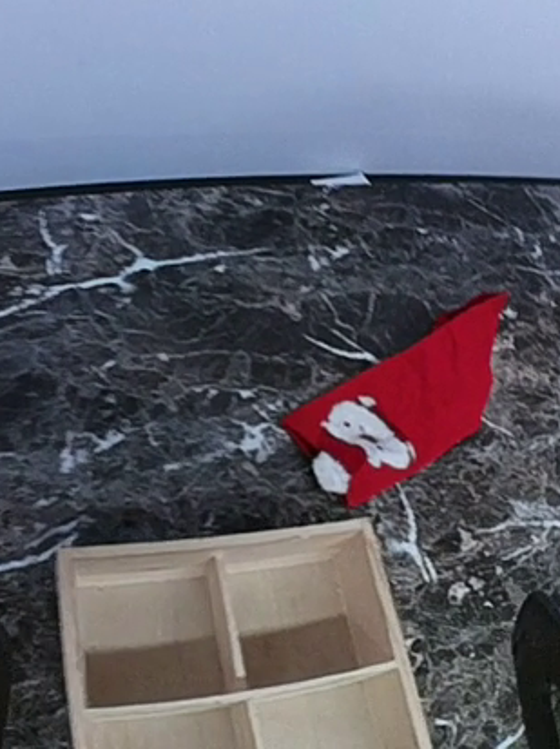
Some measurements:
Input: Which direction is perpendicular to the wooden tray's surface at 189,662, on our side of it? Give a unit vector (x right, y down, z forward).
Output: x=0.22, y=-0.55, z=-0.81
